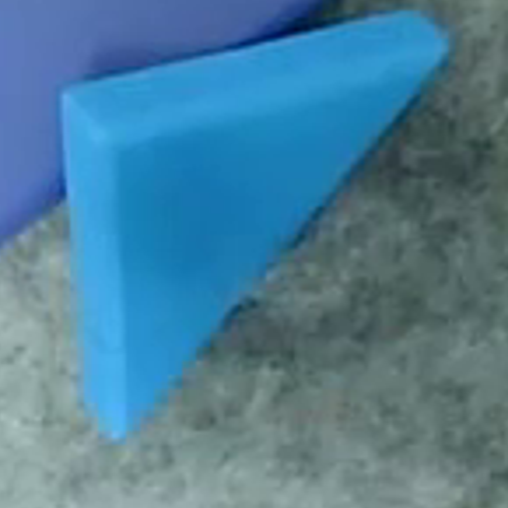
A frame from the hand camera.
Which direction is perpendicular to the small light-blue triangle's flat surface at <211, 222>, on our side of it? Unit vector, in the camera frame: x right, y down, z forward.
[0.44, 0.49, -0.75]
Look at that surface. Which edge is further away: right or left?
the right edge
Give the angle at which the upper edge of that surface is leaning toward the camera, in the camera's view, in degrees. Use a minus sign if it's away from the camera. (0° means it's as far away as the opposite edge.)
31
